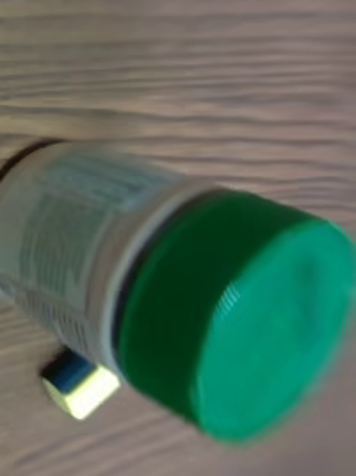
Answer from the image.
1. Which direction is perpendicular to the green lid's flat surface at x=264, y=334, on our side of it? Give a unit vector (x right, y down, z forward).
[0.80, 0.33, -0.50]
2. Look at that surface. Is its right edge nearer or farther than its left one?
farther
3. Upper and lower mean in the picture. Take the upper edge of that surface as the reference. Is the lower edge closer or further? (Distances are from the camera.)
further
